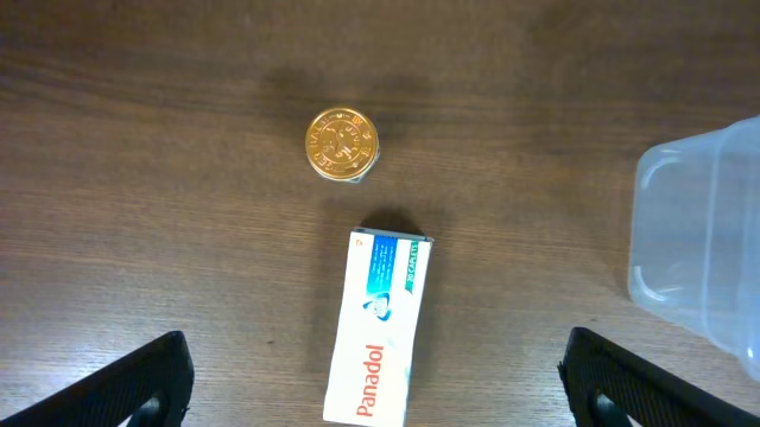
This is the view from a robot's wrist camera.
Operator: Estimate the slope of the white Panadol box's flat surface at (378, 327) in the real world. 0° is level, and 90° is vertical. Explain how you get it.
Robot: Normal (right, down, forward): x=0.07, y=0.05, z=-1.00
Up: x=0.02, y=0.02, z=-1.00
Result: 3°.
